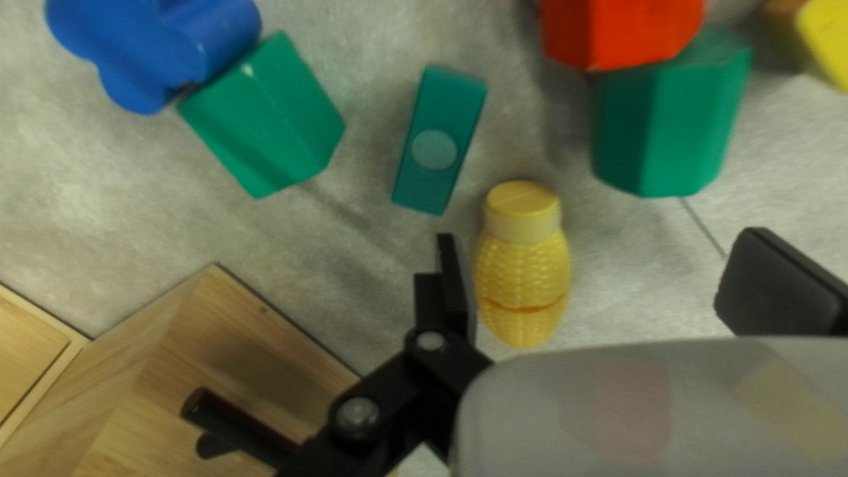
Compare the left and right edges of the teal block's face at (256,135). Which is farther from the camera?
The left edge
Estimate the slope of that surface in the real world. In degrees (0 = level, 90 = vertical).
2 degrees
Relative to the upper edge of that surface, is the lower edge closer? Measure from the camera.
No
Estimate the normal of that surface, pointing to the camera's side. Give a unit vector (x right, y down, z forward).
[-0.15, 0.67, -0.72]
